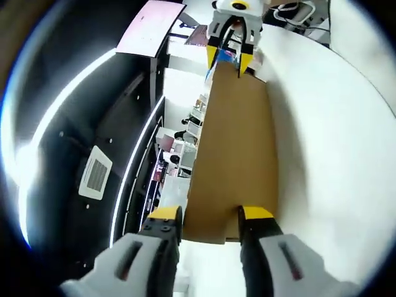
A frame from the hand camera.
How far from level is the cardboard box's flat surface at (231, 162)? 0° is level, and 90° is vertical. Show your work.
Normal (right, down, forward): (0.25, -0.37, -0.89)
Up: (-0.96, -0.26, -0.11)
Result: 87 degrees.
